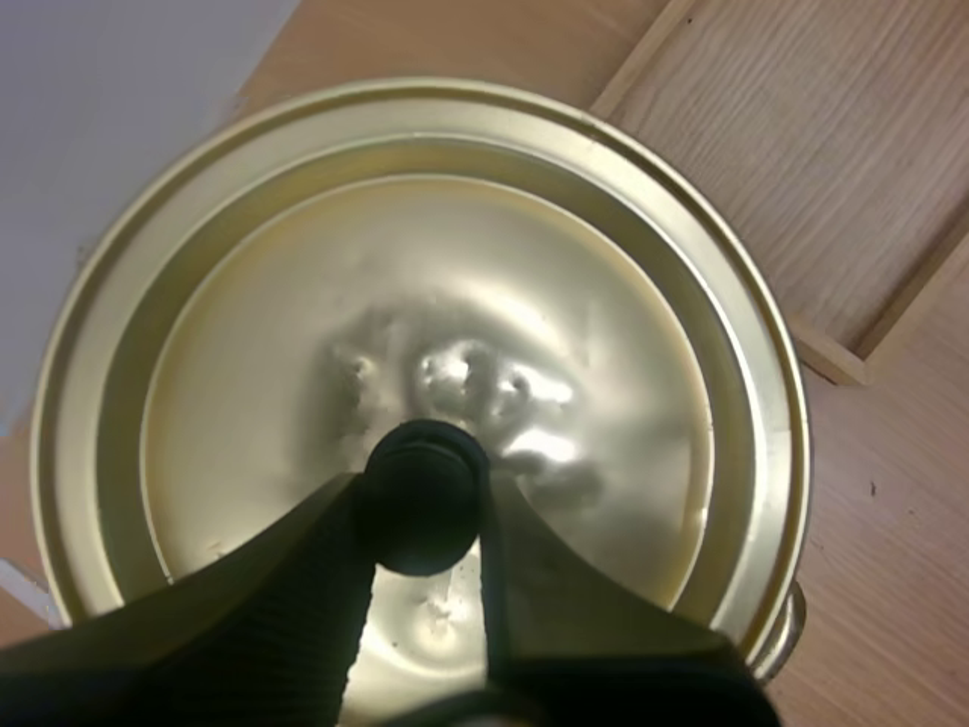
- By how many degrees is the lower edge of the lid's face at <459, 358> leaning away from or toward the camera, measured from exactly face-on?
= away from the camera by 2°
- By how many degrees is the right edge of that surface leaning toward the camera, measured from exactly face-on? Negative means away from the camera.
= 5
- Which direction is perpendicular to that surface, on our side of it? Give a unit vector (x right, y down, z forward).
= (-0.05, 0.04, -1.00)
